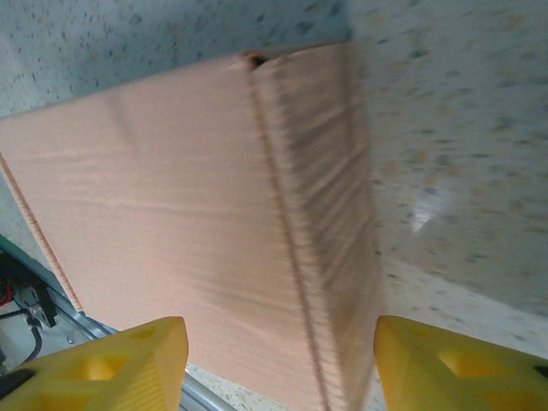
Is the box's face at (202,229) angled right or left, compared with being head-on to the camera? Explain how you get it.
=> Normal (right, down, forward): (-0.52, 0.42, -0.75)
Result: left
